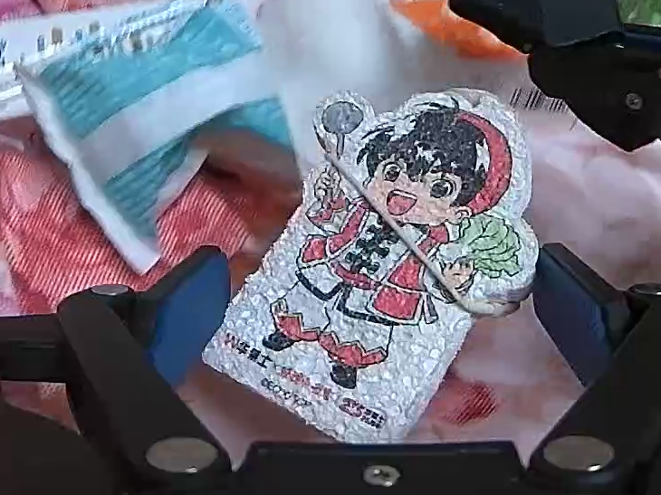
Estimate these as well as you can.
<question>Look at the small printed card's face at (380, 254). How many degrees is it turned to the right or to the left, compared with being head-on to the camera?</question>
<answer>left by 6 degrees</answer>
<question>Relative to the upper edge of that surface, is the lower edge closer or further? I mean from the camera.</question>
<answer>closer</answer>
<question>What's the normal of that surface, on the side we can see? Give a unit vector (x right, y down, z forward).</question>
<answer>(-0.17, -0.35, -0.92)</answer>
